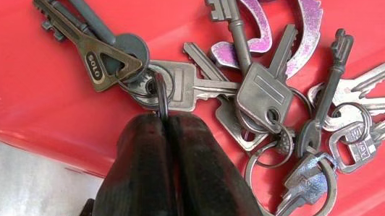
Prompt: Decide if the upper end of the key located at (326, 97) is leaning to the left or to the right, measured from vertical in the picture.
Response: right

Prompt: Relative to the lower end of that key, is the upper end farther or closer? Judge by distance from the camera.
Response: farther

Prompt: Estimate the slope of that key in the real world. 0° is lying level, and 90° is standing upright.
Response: 4°

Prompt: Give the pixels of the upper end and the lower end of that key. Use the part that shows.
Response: (352, 30) and (302, 158)

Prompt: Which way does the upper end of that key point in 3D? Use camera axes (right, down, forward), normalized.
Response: x=0.42, y=-0.86, z=0.29

